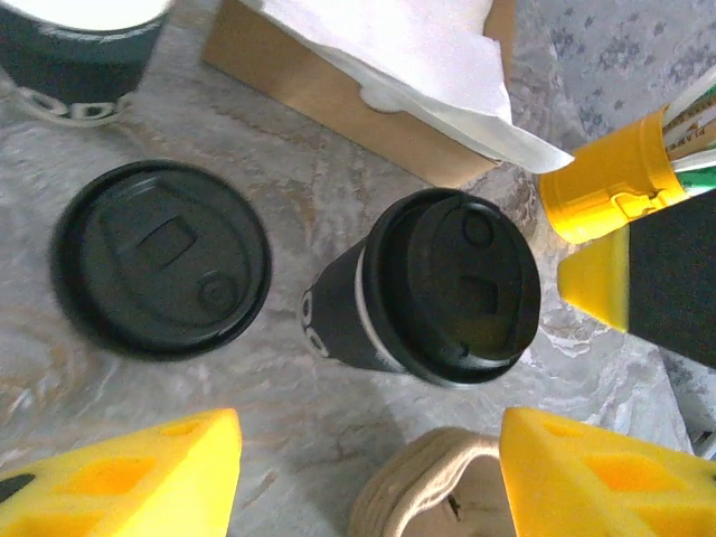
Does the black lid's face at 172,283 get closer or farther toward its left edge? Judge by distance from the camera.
Closer.
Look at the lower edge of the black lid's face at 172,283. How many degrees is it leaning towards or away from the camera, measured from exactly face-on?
2 deg towards.
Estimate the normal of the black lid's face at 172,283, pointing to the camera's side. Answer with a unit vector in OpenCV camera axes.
x=0.56, y=-0.07, z=-0.82
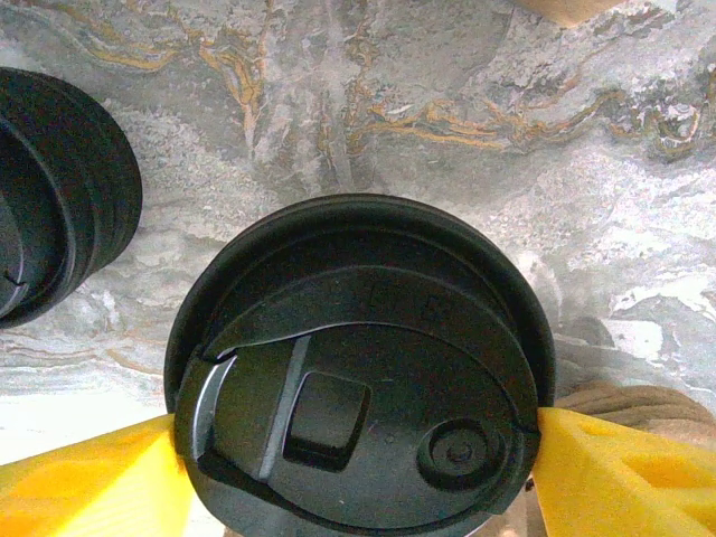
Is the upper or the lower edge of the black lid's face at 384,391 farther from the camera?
Lower.
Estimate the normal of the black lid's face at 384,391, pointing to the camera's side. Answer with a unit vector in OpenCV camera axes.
x=0.01, y=0.28, z=-0.96
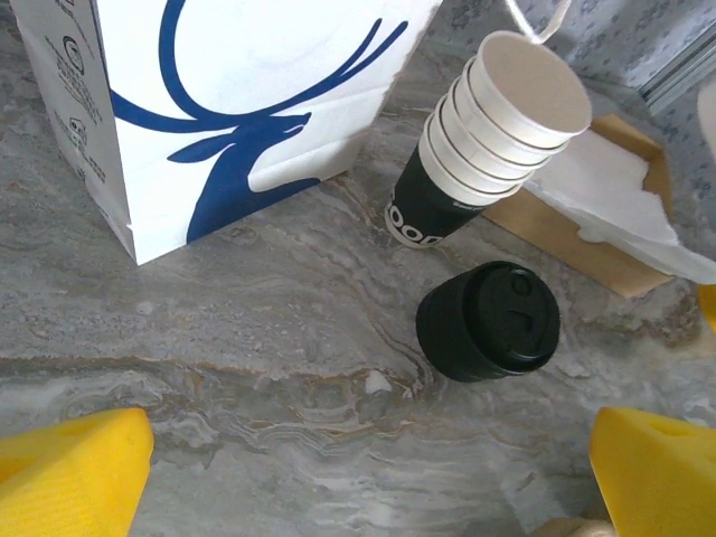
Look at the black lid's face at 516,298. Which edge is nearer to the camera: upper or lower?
Lower.
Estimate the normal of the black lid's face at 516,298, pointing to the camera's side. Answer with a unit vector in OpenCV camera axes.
x=0.27, y=-0.37, z=-0.89
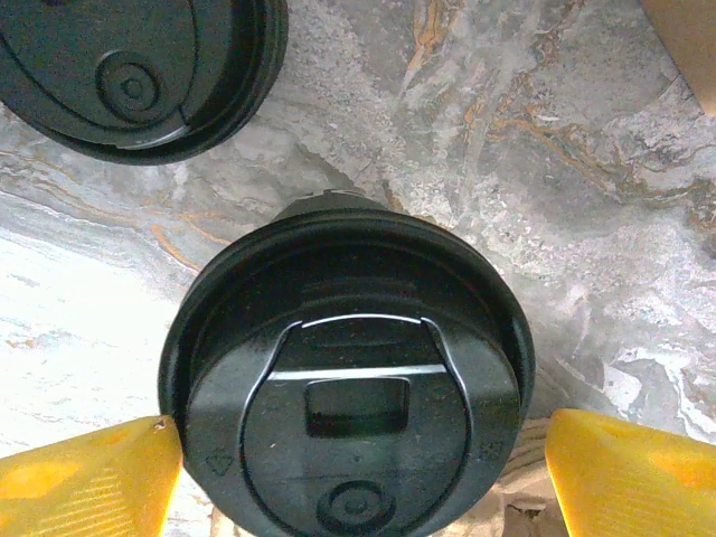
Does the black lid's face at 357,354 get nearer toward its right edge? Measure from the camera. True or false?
False.
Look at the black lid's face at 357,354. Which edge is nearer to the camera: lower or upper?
Upper.
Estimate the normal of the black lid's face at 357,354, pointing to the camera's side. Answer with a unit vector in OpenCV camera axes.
x=0.15, y=0.40, z=-0.91
